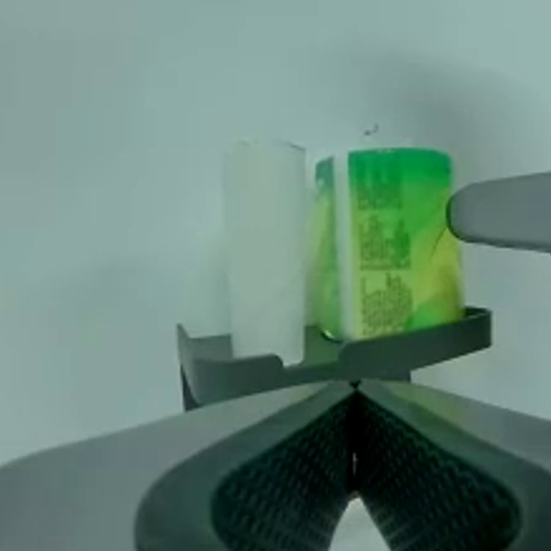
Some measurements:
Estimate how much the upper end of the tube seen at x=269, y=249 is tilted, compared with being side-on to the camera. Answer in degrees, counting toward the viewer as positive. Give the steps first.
Ends: upper x=268, y=139; lower x=274, y=362
Axis, lower to upper (right, down, forward): (-0.03, -0.99, -0.10)
Result: 2
